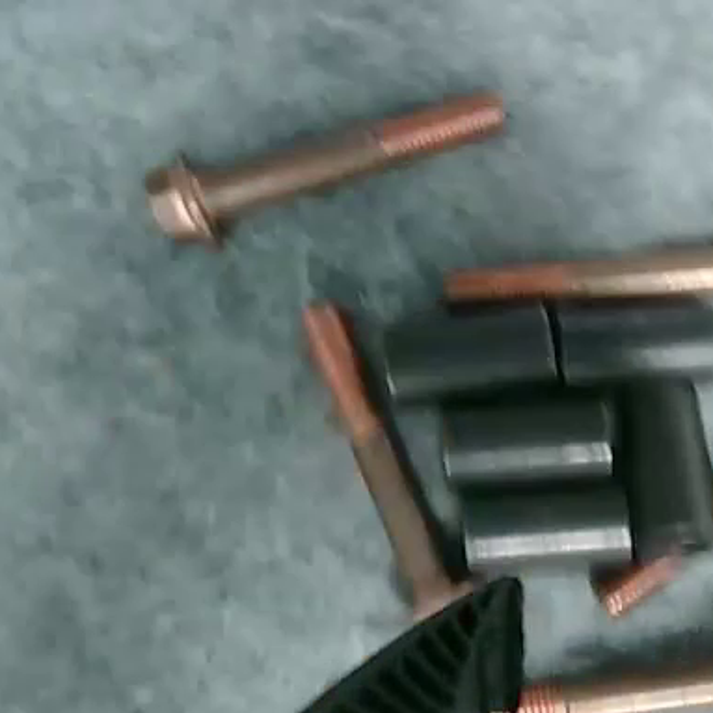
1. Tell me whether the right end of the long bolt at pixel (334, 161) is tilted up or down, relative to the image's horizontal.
Up
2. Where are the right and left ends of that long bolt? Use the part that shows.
(503, 108) and (154, 217)
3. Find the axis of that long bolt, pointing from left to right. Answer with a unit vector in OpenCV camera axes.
[0.93, -0.36, -0.02]
